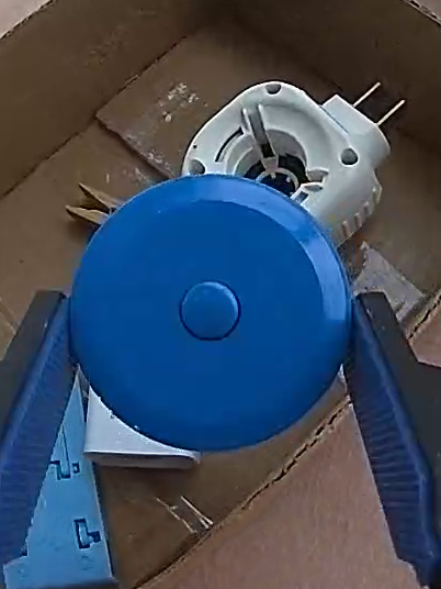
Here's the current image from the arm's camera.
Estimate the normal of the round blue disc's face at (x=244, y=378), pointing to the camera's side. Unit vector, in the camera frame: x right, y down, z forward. [-0.03, -0.01, -1.00]
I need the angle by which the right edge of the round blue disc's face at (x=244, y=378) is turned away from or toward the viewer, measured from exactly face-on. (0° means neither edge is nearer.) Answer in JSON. {"direction": "none", "degrees": 0}
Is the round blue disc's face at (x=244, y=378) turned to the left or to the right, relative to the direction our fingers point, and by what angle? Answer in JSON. {"direction": "left", "degrees": 4}
